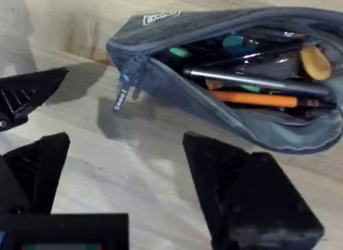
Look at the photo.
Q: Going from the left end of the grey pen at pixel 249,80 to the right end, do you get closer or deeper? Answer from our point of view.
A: deeper
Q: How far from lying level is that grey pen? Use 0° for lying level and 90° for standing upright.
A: 8 degrees
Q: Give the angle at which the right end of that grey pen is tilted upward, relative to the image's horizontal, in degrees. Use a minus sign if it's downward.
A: -9
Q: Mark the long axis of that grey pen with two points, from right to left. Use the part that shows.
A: 329,92 and 183,69
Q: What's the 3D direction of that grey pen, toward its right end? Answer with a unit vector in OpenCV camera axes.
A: x=0.98, y=0.17, z=0.13
